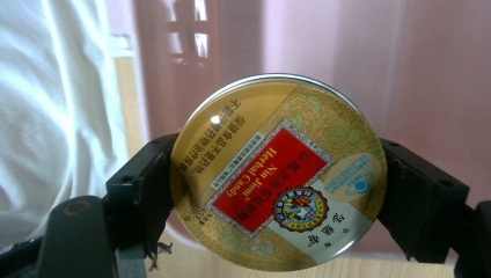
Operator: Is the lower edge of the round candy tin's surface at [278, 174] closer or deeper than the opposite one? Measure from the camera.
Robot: Deeper.
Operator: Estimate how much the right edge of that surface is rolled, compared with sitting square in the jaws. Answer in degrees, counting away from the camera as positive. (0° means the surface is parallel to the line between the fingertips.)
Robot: -5
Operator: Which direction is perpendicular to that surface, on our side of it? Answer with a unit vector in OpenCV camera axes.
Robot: x=-0.08, y=0.28, z=-0.96
